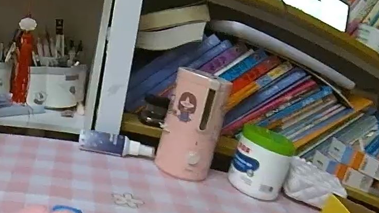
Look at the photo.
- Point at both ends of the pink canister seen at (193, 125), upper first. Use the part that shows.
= (206, 72) and (179, 178)
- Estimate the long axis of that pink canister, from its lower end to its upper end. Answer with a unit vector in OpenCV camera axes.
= [0.25, -0.95, -0.19]
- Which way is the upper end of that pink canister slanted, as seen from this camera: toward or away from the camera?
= toward
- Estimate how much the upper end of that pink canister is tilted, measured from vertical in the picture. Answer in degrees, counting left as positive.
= -14
